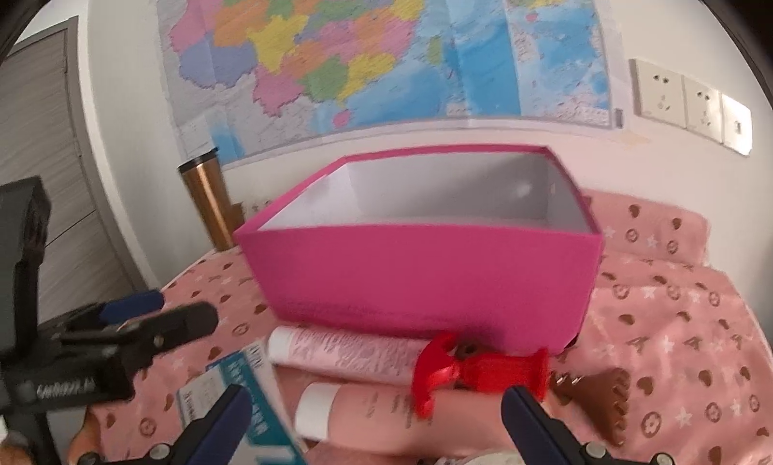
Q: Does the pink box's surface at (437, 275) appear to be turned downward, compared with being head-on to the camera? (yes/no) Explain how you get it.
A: Normal (right, down, forward): [-0.34, 0.48, -0.81]
Result: yes
